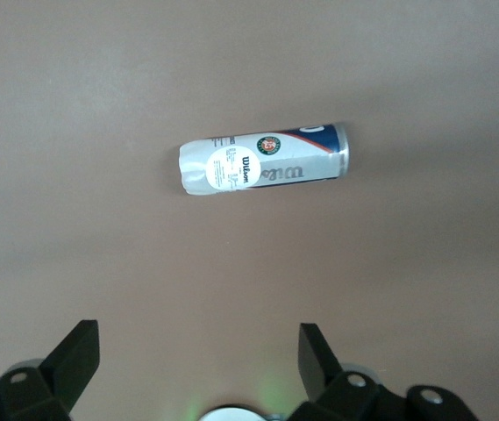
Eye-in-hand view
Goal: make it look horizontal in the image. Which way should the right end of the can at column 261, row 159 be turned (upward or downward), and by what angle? Turn it 9 degrees down
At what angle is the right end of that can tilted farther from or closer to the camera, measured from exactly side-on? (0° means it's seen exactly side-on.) 6 degrees farther
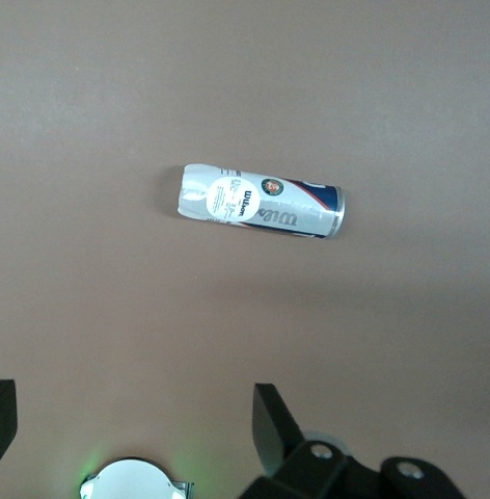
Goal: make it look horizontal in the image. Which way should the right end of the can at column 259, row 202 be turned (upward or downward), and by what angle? Turn it 10 degrees up
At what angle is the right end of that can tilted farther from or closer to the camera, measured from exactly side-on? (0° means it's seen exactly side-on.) 13 degrees farther
